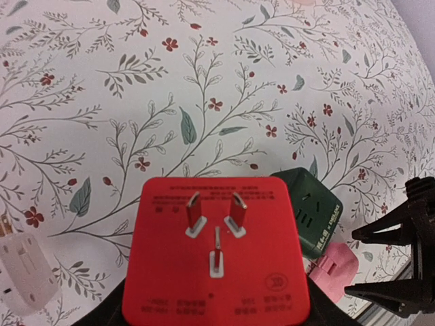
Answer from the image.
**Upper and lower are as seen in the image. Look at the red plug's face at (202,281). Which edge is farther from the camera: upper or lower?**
Upper

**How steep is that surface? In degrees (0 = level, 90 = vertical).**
36 degrees

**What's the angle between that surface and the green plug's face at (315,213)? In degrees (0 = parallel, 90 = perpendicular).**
35 degrees

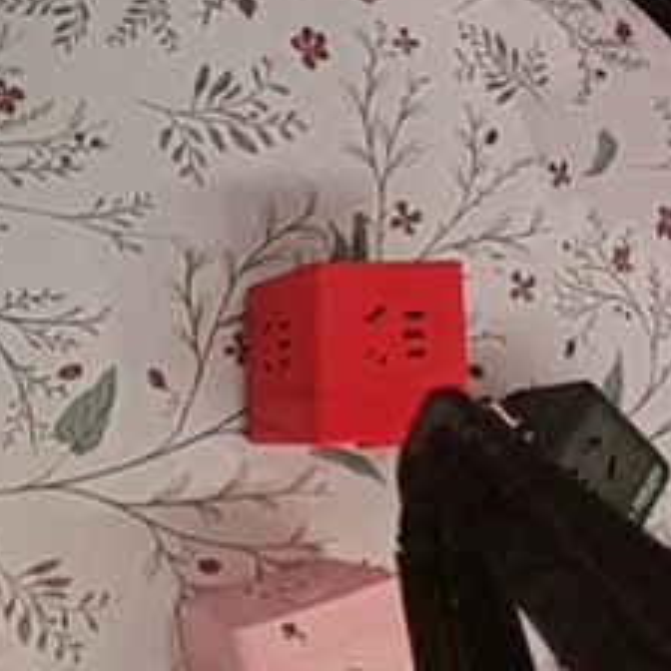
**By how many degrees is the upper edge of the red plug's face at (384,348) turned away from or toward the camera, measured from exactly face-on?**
Away by 6 degrees

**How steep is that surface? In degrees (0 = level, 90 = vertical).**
1 degree

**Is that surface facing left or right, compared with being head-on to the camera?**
Right

